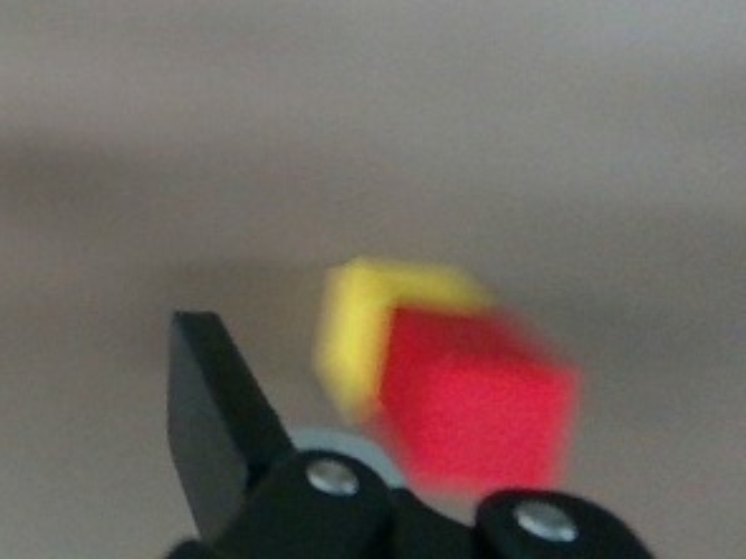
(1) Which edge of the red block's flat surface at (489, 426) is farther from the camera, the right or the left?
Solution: right
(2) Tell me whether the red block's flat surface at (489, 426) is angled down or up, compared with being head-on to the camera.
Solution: down
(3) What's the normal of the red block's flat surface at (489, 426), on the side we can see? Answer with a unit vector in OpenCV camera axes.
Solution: (0.28, 0.43, -0.86)
